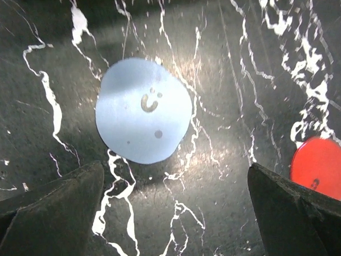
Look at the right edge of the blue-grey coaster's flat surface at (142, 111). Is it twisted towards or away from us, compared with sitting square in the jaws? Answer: Away
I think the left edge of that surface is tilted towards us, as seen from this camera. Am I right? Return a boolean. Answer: True
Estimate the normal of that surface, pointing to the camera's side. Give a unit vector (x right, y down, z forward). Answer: [0.26, 0.03, -0.96]
